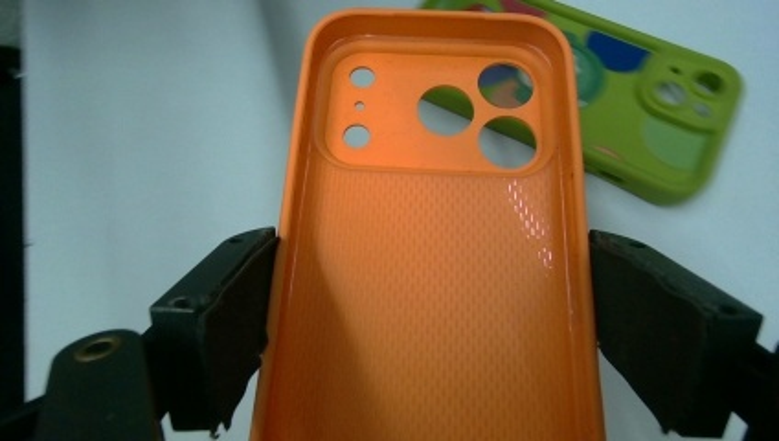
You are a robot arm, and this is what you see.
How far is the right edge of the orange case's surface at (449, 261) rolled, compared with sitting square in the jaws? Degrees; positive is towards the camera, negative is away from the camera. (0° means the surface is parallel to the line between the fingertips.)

1

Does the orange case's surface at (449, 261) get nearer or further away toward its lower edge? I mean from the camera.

Nearer

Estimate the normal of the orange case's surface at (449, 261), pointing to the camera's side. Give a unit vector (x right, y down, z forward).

[-0.01, -0.32, -0.95]

